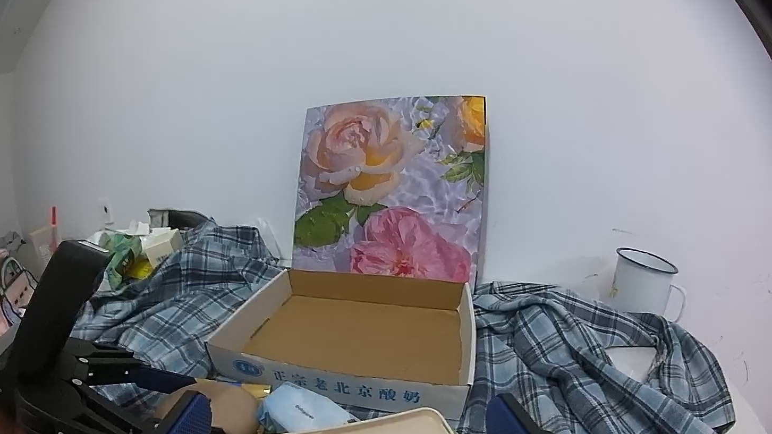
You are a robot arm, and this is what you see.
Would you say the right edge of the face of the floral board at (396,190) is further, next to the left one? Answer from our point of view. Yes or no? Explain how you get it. Normal (right, down, forward): [-0.34, -0.12, -0.93]
Result: No
